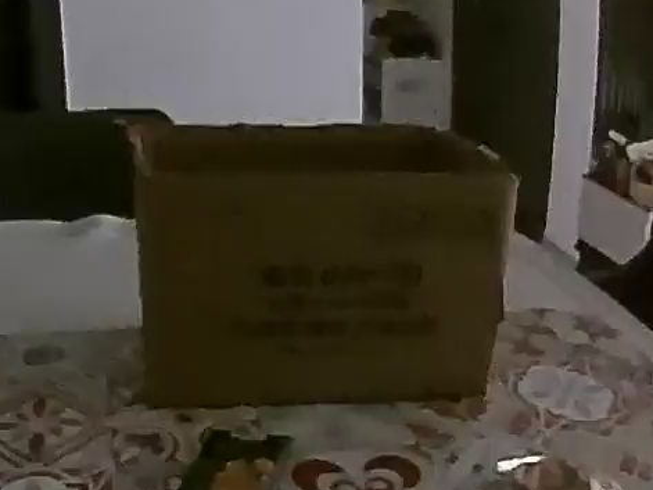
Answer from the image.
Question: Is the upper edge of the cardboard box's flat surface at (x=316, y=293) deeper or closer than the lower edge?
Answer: closer

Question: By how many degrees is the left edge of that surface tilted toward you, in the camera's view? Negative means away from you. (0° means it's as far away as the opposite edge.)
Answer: 12

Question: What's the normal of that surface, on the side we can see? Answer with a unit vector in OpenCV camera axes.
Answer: (0.21, 0.36, -0.91)

